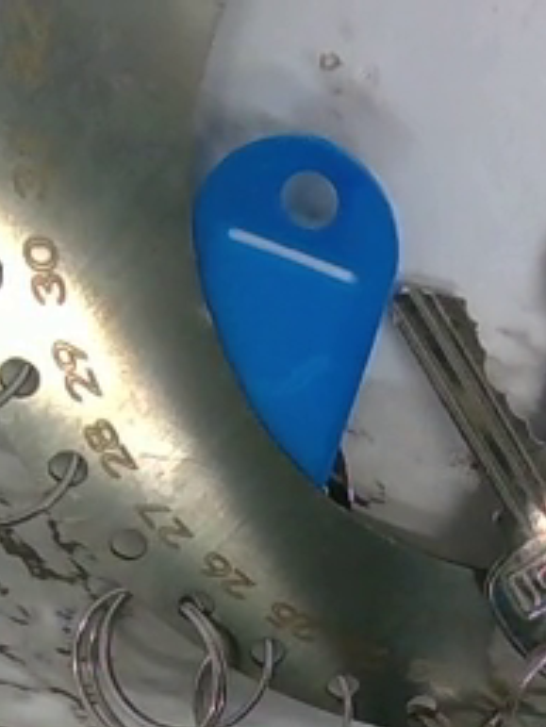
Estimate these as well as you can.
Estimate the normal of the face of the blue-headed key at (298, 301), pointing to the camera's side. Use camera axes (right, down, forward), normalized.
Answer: (-0.06, 0.27, -0.96)
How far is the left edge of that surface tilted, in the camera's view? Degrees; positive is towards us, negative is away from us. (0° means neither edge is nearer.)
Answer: -3
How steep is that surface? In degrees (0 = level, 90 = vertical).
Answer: 3 degrees
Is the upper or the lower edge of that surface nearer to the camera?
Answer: upper
